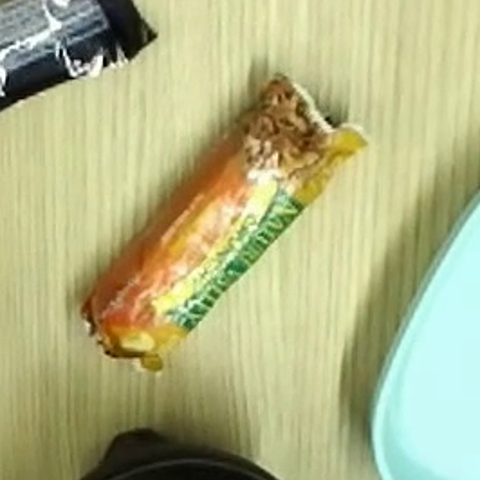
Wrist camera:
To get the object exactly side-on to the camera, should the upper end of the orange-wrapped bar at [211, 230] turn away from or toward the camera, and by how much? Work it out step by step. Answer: Ends: upper [327, 101]; lower [102, 350]
Axis, lower to upper (right, down, forward): (0.67, -0.74, -0.05)
Result: turn it 4° away from the camera
